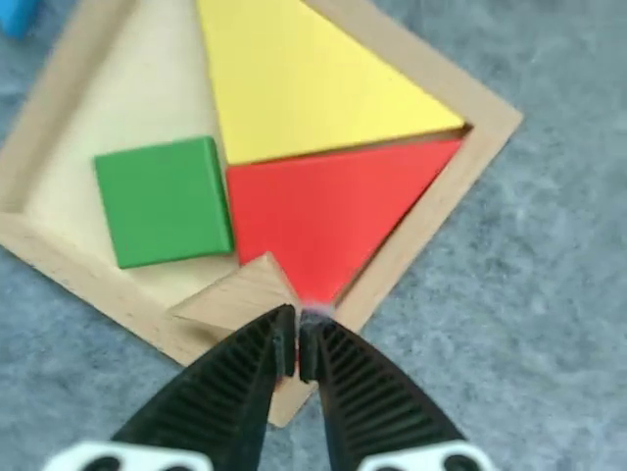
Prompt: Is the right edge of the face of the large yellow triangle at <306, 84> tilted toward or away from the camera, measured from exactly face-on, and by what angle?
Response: 5 deg toward

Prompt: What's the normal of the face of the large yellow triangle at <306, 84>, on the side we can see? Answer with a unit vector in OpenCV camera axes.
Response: (-0.08, 0.13, -0.99)

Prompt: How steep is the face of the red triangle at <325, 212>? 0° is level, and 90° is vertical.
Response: 1 deg

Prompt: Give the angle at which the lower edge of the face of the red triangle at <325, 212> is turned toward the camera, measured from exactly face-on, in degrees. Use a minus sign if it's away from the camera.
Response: -6

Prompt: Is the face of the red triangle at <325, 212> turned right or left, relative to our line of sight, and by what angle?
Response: 3 deg left

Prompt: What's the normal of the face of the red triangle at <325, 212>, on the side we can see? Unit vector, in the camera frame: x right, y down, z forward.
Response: (-0.07, 0.16, -0.98)

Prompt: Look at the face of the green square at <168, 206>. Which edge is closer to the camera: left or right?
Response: Right

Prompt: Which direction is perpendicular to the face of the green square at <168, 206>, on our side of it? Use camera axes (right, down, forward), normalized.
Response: (-0.09, 0.14, -0.99)

